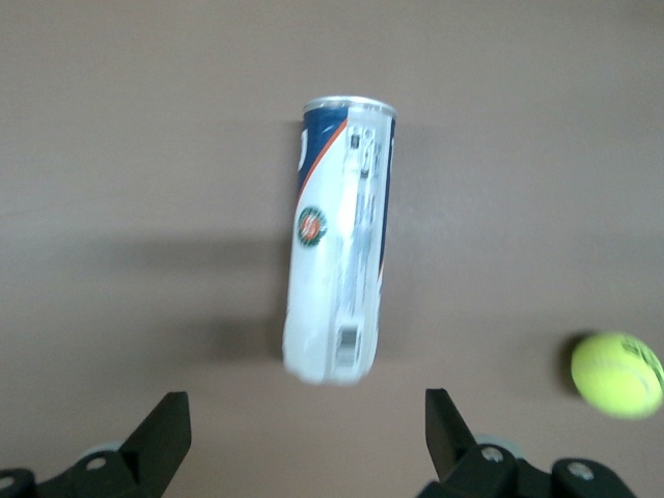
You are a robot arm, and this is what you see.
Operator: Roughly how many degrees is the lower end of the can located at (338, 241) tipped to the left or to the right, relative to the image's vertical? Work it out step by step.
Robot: Ends: lower (325, 384); upper (351, 96)
Result: 5 deg left
